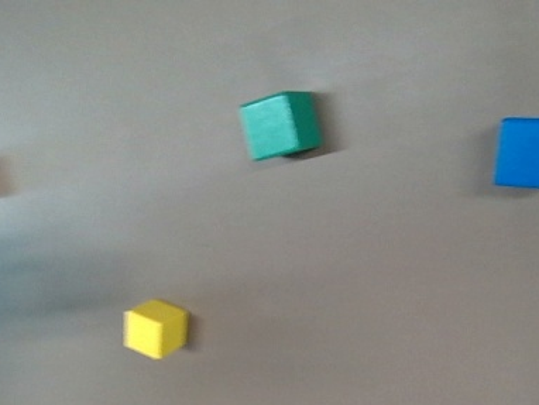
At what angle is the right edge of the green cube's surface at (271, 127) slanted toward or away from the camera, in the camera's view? Toward by 29°
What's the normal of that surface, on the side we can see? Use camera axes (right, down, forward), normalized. [-0.49, 0.15, -0.86]
